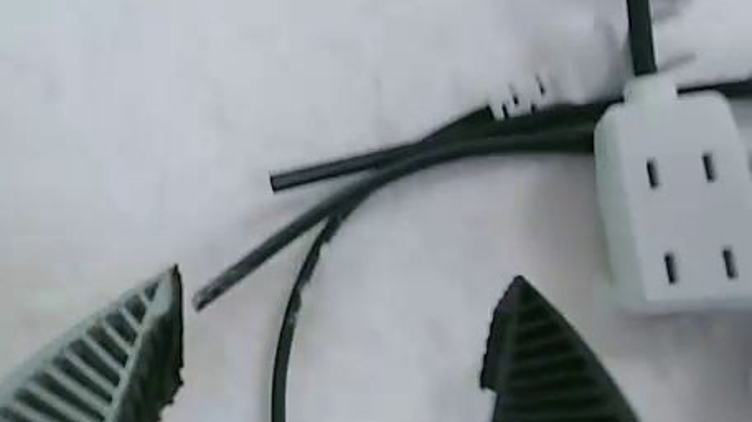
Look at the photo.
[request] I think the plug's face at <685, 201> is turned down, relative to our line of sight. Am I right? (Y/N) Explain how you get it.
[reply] Normal (right, down, forward): (-0.12, -0.20, -0.97)
Result: N
